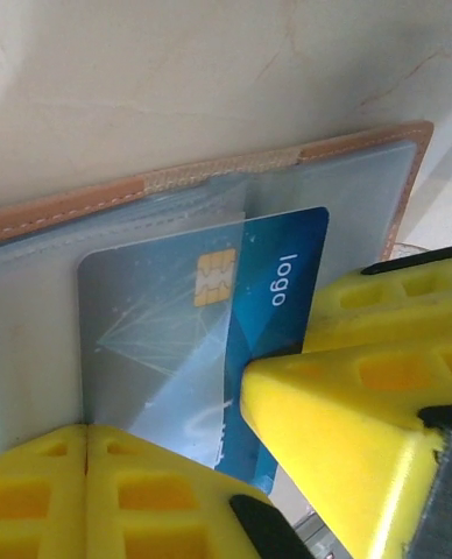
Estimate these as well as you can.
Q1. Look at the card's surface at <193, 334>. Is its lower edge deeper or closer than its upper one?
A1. deeper

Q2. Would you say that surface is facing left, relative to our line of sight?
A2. nope

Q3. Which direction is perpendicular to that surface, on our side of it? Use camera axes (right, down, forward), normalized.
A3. x=0.59, y=0.39, z=-0.70

